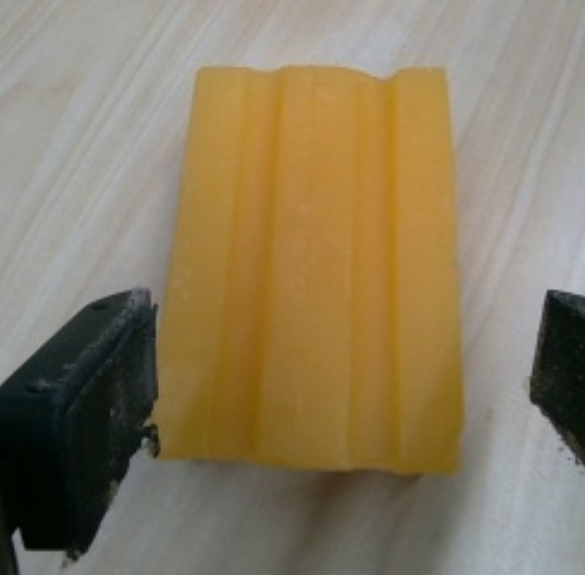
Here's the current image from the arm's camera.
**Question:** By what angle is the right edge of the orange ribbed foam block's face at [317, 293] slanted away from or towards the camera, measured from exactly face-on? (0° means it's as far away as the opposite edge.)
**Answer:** 1° towards

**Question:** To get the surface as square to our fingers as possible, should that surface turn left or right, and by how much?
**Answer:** turn it 4° right

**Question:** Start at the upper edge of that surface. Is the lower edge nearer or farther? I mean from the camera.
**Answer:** nearer

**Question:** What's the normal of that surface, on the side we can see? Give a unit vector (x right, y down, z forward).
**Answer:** x=-0.06, y=-0.30, z=-0.95

